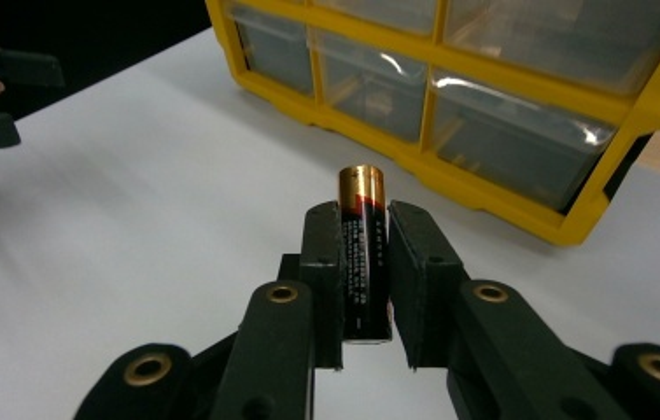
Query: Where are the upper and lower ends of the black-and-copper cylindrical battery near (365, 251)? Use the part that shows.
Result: (361, 165) and (368, 342)
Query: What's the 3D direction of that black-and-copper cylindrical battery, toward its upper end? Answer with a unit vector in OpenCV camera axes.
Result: x=0.00, y=-0.90, z=0.43
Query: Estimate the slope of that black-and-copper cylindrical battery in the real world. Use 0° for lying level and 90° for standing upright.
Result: 16°
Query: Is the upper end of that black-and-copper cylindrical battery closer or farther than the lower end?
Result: farther
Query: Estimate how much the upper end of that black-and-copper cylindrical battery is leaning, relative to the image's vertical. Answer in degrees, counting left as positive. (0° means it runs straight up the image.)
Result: 2
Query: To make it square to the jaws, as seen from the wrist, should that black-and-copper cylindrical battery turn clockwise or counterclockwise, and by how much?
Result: 0°
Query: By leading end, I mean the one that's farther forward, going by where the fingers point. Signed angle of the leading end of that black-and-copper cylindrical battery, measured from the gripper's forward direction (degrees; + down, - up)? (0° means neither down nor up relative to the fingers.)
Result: -47
